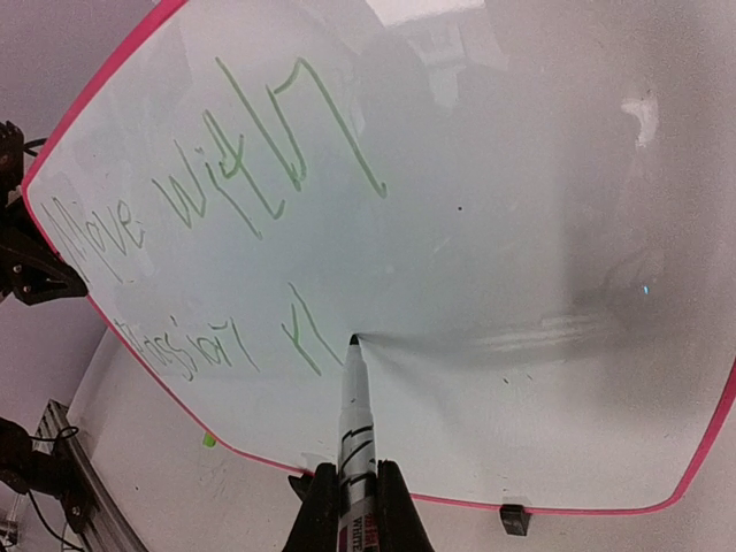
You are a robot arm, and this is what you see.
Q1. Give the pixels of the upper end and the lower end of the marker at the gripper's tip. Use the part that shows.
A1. 355,335 and 358,551

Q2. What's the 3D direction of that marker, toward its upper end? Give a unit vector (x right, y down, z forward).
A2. (-0.04, -0.37, 0.93)

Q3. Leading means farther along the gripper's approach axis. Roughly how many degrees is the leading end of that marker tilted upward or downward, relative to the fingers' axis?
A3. 5 degrees down.

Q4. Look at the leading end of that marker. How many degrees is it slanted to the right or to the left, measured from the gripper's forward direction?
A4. 1 degree left.

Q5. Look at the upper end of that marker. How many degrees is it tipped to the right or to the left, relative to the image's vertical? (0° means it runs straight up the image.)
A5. 1 degree left.

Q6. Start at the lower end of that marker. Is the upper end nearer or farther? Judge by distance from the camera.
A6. Farther.

